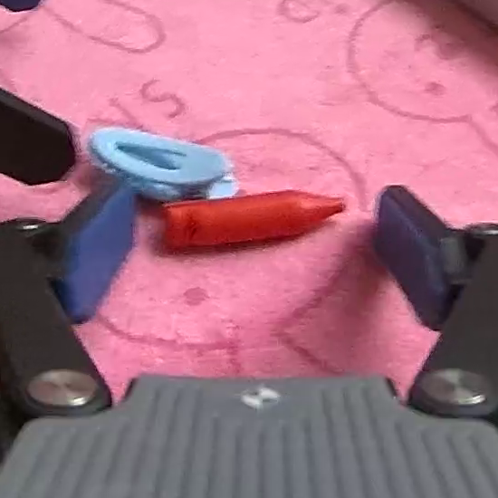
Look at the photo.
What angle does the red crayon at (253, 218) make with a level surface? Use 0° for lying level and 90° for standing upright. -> 0 degrees
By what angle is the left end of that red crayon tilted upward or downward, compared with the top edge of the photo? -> Downward by 9 degrees
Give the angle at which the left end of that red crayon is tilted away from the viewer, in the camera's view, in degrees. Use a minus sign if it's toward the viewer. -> -11
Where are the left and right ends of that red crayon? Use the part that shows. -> (162, 231) and (345, 203)
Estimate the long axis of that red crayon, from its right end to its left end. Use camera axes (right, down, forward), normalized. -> [-0.97, 0.16, -0.17]
